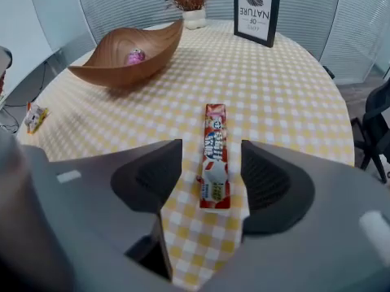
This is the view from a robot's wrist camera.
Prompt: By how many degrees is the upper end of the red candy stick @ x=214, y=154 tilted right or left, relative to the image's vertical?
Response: 0 degrees.

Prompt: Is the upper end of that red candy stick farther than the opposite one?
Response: Yep.

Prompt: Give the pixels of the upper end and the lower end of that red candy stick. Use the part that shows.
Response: x=214, y=104 and x=215, y=209

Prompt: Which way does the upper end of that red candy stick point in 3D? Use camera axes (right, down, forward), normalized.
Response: (0.09, -0.92, 0.38)

